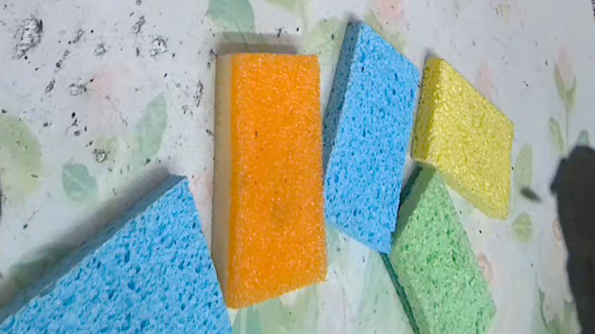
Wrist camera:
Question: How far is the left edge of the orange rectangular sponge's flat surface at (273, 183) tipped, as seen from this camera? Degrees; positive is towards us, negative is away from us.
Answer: 42

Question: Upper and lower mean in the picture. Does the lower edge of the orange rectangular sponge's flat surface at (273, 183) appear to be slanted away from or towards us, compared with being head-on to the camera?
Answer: away from us

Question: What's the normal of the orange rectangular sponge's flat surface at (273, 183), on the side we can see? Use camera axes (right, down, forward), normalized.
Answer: x=0.70, y=0.09, z=-0.71

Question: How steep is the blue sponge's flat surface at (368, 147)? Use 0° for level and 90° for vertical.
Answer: 1°

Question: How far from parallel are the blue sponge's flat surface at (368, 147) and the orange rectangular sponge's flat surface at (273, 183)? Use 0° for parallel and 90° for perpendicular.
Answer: 0°

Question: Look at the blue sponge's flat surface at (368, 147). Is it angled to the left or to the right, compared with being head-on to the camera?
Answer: to the right

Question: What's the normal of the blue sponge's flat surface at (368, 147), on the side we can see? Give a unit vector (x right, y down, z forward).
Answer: x=0.69, y=0.09, z=-0.71

